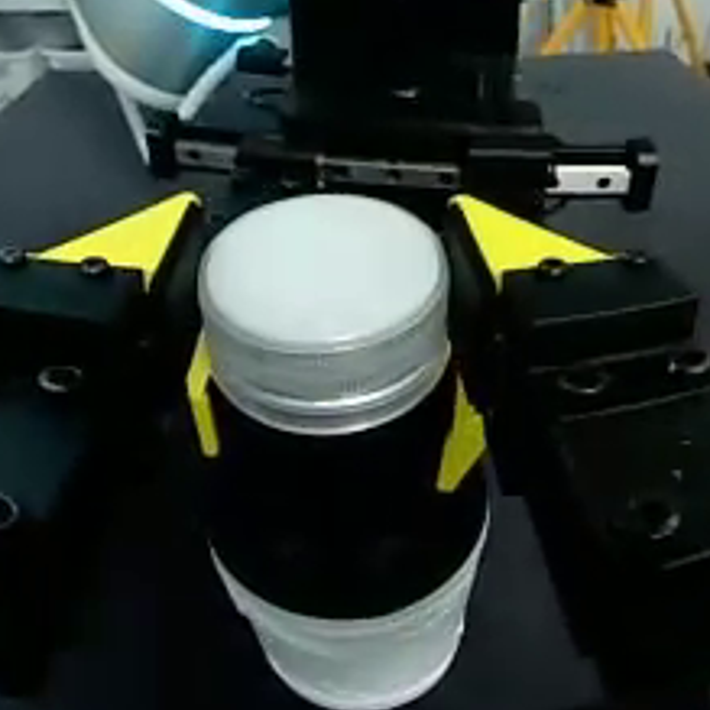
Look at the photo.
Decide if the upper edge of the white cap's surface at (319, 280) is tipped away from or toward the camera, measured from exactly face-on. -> Away from the camera
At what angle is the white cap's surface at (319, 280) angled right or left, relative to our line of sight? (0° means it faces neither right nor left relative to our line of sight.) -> Left by 2°
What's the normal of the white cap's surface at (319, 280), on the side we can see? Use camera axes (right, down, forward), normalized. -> x=0.00, y=-0.65, z=-0.76
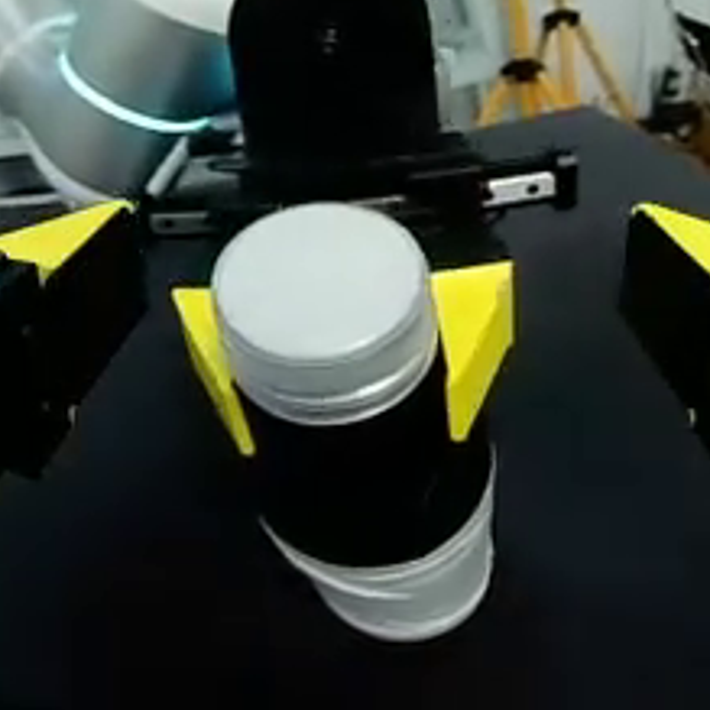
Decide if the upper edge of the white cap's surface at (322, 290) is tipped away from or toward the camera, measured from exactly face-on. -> Away from the camera
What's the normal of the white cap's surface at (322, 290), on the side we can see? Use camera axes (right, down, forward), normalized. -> x=-0.10, y=-0.55, z=-0.83
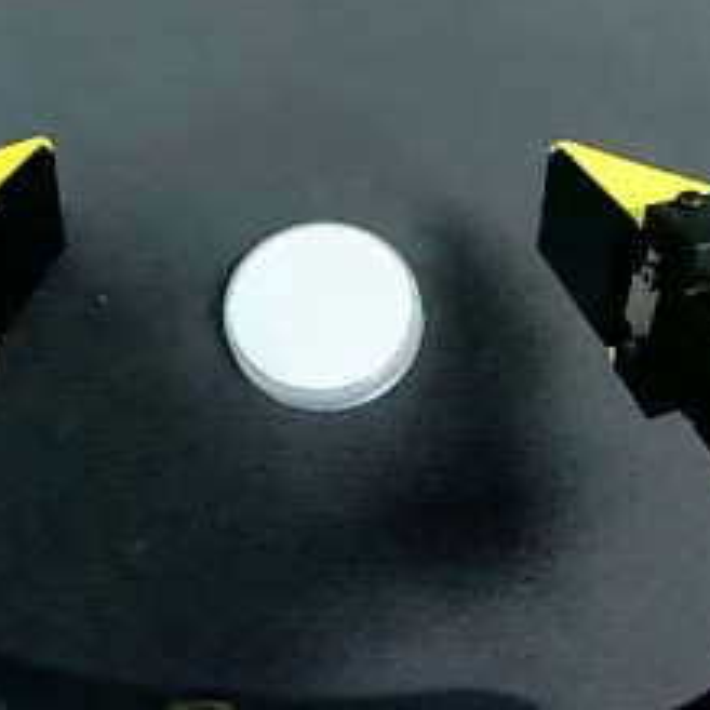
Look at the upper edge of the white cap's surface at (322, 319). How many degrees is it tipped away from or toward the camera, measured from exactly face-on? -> Away from the camera by 17°
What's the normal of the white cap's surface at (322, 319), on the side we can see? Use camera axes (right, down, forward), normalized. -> x=-0.07, y=-0.24, z=-0.97
